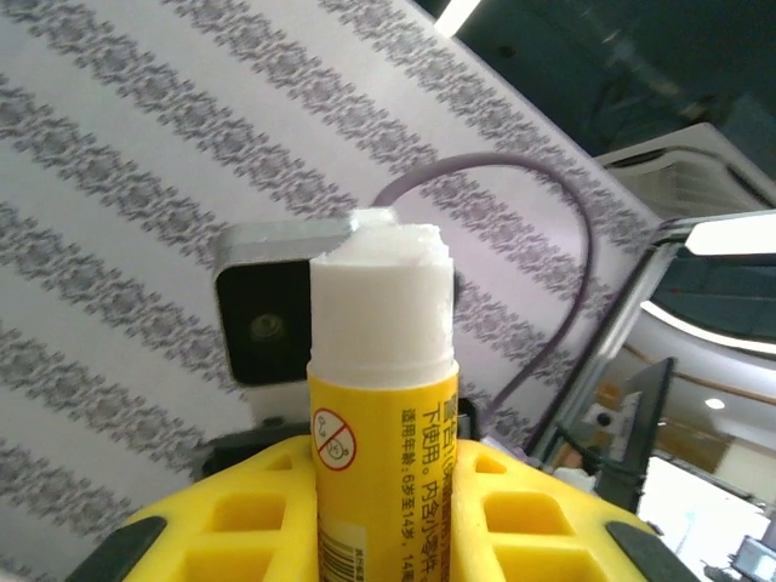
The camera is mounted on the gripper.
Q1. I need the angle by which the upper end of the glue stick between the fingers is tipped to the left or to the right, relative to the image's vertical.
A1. to the left by 3°

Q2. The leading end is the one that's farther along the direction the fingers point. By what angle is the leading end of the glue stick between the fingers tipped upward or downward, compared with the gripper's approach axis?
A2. upward by 67°

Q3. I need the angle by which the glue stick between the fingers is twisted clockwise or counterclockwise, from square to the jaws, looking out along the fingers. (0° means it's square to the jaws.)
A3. counterclockwise by 3°

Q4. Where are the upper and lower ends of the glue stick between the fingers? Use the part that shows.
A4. 376,223 and 393,581

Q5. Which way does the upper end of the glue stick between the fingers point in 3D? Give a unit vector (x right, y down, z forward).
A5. (-0.04, -1.00, -0.05)

